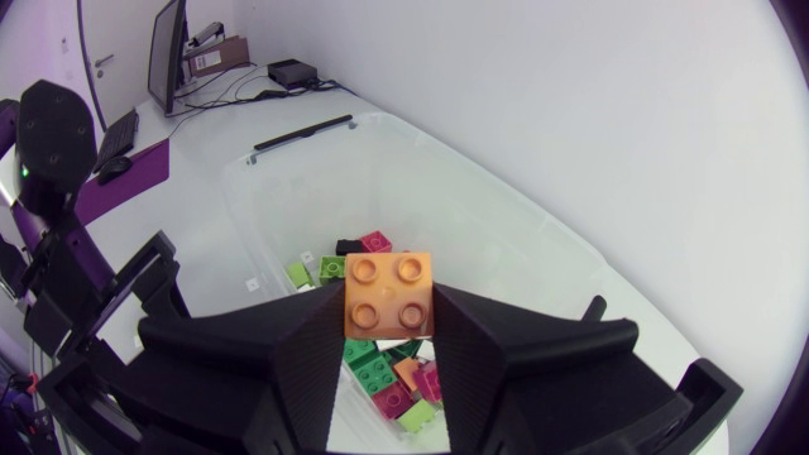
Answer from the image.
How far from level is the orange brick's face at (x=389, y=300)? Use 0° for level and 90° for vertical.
24 deg

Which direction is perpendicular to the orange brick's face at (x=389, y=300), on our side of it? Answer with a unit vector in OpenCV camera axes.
x=0.01, y=-0.34, z=-0.94

